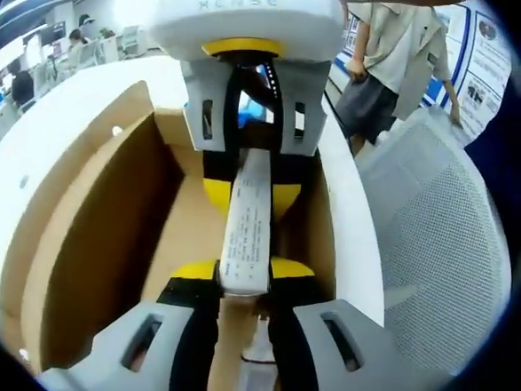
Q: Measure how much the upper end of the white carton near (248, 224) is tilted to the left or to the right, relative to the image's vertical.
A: Right by 7 degrees.
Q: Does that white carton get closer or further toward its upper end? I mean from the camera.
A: Further.
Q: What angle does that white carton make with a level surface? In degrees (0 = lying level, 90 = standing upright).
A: 6 degrees.
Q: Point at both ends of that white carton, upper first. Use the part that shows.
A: (257, 149) and (239, 298)
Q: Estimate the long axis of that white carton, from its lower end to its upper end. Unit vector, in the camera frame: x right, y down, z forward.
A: x=0.07, y=-0.86, z=0.51
